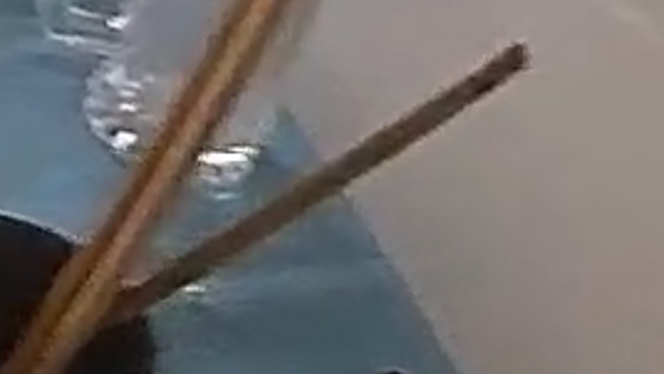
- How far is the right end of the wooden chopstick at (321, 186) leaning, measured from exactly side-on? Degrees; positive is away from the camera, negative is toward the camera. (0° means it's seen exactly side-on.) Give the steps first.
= Ends: right (527, 49); left (108, 314)
Axis, left to right (right, down, forward): (0.83, -0.49, -0.25)
Result: -15
